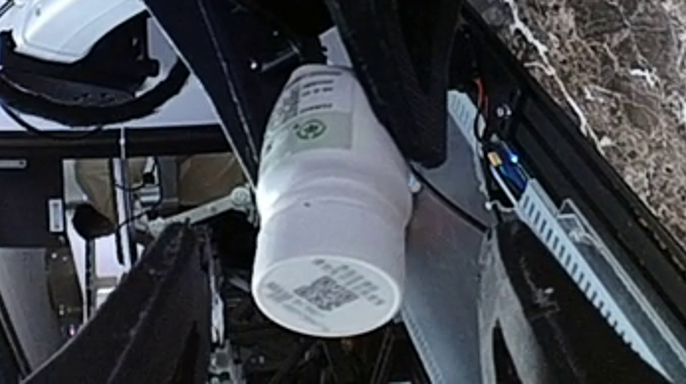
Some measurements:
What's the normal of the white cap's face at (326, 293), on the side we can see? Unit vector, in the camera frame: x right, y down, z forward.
(-0.10, 0.60, -0.80)
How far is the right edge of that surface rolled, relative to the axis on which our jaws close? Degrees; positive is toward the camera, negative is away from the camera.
5
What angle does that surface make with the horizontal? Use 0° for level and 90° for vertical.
67 deg.
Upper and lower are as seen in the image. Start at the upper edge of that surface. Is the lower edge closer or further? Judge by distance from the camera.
Further.
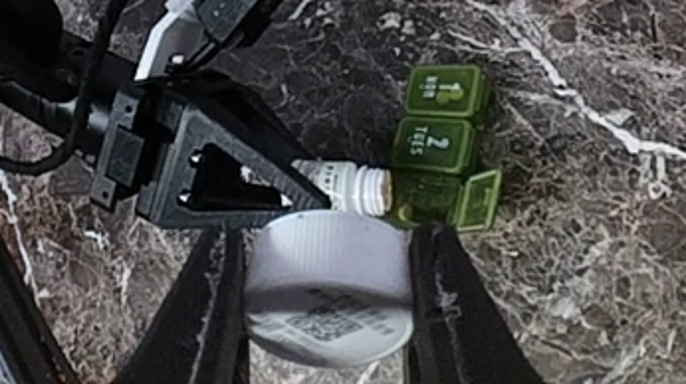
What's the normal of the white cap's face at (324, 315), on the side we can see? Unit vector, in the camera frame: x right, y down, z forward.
(-0.01, 0.71, -0.71)
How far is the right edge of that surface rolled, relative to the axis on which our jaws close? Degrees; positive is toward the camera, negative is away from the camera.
1
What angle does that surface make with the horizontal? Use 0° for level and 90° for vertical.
65 deg.
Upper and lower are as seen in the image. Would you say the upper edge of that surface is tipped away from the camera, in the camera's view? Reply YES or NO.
NO
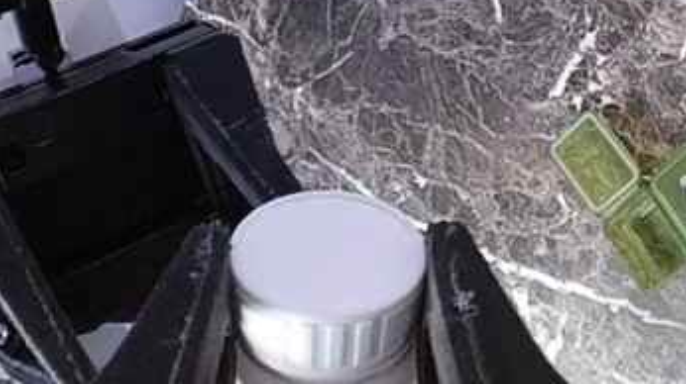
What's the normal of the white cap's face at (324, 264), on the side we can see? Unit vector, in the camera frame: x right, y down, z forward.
(0.00, -0.79, -0.61)
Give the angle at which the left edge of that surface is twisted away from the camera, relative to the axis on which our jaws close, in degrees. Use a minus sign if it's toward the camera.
0
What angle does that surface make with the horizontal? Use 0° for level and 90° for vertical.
65 deg.
